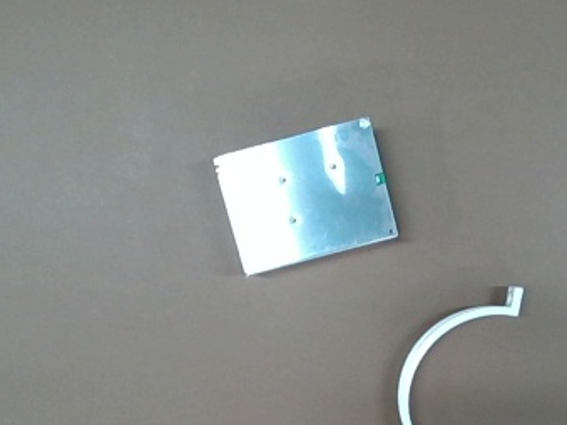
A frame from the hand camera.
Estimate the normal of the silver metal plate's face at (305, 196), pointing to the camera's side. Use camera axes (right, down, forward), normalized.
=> (-0.08, -0.05, -1.00)
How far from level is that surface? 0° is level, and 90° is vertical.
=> 0°
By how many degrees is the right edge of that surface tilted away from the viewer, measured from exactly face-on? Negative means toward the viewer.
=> -3
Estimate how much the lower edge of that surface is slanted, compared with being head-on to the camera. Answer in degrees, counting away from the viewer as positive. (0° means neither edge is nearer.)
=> -4
